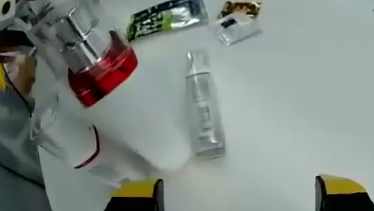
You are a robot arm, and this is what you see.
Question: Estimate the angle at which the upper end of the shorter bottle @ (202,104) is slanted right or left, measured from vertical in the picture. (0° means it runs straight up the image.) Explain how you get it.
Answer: Ends: upper (196,50); lower (210,158)
Result: left by 7 degrees

